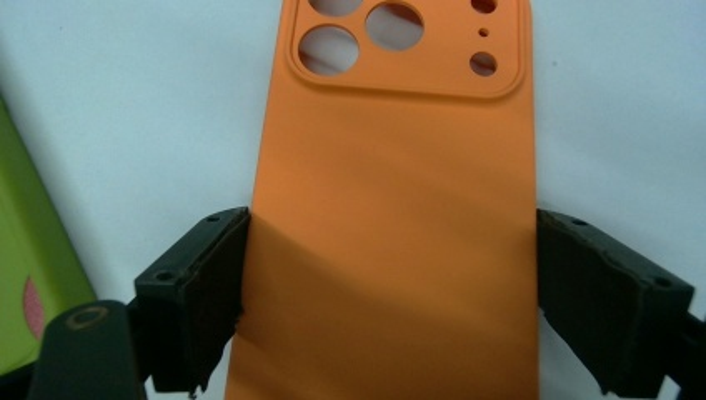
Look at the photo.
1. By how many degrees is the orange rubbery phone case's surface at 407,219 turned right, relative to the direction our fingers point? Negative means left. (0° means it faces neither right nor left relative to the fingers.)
-3
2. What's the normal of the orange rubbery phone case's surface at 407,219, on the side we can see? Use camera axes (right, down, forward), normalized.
(-0.04, -0.18, -0.98)
